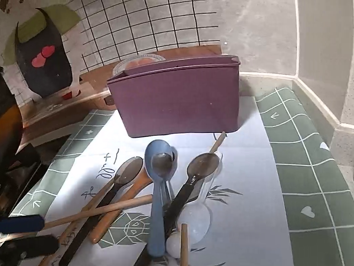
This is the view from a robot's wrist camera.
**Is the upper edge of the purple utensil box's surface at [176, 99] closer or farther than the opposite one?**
closer

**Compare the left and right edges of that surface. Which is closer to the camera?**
right

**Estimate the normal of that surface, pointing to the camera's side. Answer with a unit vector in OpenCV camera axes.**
x=-0.18, y=0.53, z=-0.83

